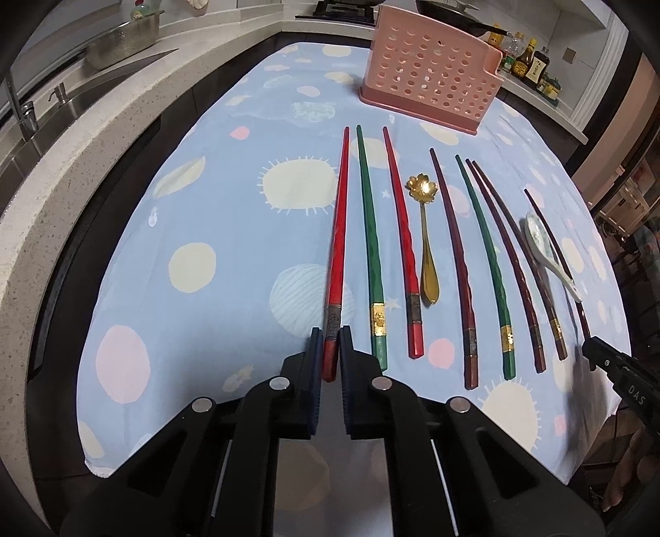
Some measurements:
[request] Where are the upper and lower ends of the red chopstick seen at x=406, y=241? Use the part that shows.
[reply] x=384, y=126 and x=416, y=358
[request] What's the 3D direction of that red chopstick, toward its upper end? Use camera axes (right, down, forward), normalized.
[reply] [0.05, -0.87, 0.49]
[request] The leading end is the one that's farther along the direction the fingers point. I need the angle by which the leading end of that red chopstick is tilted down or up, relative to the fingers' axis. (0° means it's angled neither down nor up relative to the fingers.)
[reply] 45° up
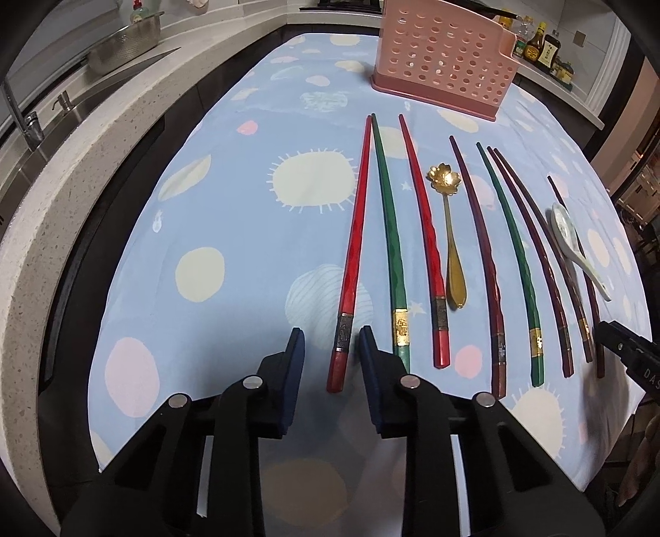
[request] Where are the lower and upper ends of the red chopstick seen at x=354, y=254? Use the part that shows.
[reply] x=334, y=393 and x=369, y=115
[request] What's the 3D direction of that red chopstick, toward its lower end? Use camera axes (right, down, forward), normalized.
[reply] [-0.15, 0.88, -0.45]
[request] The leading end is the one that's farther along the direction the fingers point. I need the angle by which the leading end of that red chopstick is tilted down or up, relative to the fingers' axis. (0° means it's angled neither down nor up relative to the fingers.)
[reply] 48° up
